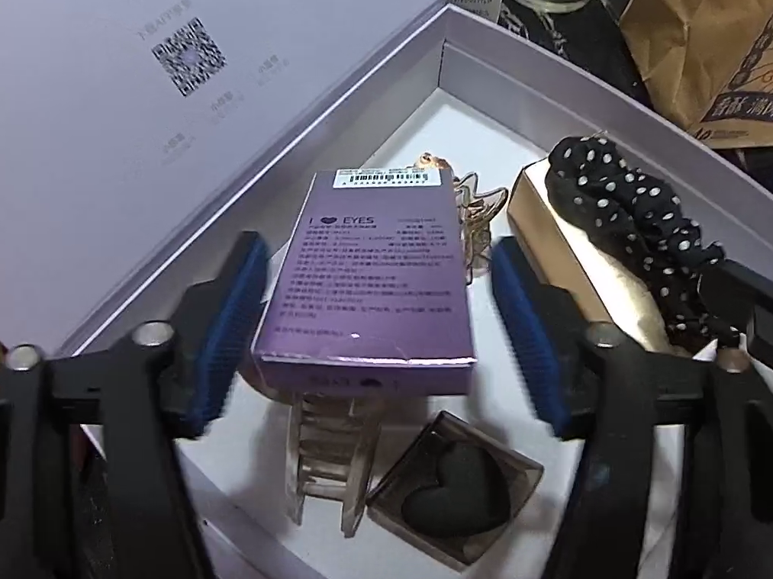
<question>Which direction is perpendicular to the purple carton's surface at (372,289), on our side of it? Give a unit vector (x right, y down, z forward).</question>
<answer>(-0.04, -0.69, -0.72)</answer>
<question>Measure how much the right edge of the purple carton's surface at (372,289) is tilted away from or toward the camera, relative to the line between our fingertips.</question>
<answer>Toward the camera by 4 degrees</answer>
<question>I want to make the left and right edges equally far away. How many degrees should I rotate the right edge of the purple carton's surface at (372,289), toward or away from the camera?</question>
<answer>Turn it away from the camera by 4 degrees</answer>
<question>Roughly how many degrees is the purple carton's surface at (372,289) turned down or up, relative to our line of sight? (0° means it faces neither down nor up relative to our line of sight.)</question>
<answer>Up by 44 degrees</answer>
